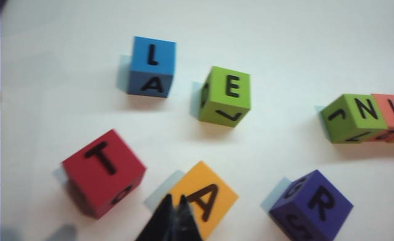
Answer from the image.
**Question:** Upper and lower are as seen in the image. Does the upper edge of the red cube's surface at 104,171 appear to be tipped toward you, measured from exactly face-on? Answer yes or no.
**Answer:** No.

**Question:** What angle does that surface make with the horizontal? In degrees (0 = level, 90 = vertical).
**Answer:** 0 deg.

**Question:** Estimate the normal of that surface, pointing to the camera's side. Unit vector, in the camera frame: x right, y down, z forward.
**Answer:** (0.24, -0.45, -0.86)

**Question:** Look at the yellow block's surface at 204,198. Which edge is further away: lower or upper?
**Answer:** Upper.

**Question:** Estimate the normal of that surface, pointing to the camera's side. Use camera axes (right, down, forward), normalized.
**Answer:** (0.26, -0.45, -0.86)

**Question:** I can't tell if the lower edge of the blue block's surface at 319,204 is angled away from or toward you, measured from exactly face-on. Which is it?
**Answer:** Toward.

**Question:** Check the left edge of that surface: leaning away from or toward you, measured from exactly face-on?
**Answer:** Toward.

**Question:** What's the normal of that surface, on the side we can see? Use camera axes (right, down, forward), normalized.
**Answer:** (0.25, -0.45, -0.86)

